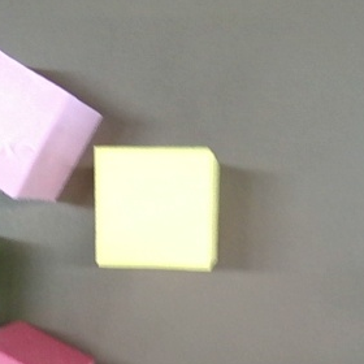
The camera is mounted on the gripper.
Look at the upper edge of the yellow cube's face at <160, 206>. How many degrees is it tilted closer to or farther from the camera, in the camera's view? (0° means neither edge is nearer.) farther by 1 degree
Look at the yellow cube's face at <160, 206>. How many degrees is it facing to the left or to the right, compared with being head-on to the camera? left by 9 degrees
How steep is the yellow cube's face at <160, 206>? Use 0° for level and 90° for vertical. 0 degrees
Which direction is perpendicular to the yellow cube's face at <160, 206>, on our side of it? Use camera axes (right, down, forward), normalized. [-0.12, -0.07, -0.99]
